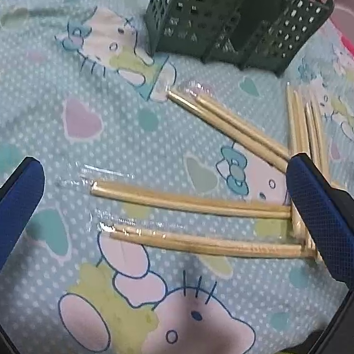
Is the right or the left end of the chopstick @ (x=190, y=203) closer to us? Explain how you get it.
Ends: right (x=291, y=212); left (x=90, y=186)
Axis, left to right (right, down, forward): x=0.93, y=0.17, z=0.34
Result: left
